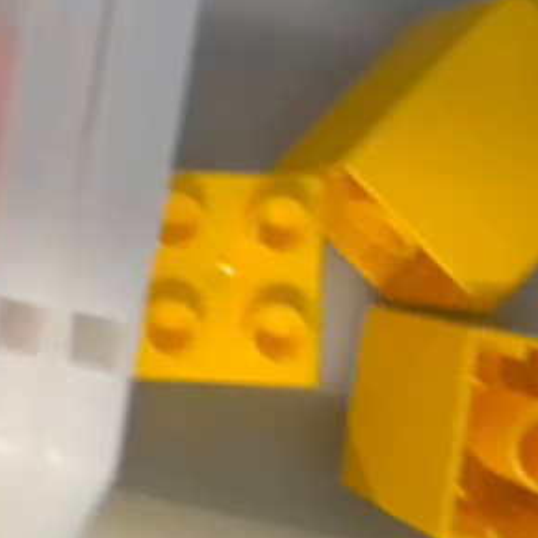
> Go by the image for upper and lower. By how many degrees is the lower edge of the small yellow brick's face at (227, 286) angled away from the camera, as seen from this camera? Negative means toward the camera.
4
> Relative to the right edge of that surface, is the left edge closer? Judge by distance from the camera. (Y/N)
Y
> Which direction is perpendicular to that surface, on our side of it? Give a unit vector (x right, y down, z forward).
[0.33, 0.05, -0.94]
